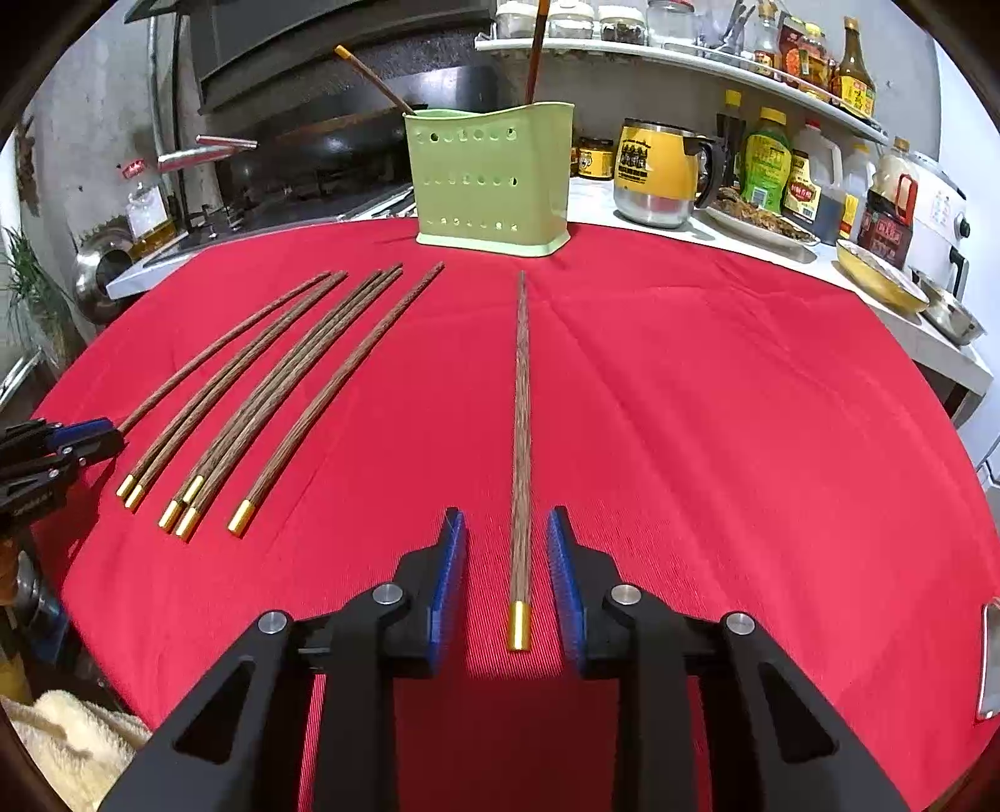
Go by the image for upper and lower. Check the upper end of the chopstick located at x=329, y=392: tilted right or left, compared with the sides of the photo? Right
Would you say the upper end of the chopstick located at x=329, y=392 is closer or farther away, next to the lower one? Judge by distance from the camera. Farther away
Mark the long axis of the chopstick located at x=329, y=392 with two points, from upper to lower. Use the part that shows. x=443, y=262 and x=233, y=534
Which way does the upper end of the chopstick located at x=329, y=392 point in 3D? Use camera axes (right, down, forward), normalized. [0.25, -0.67, 0.70]
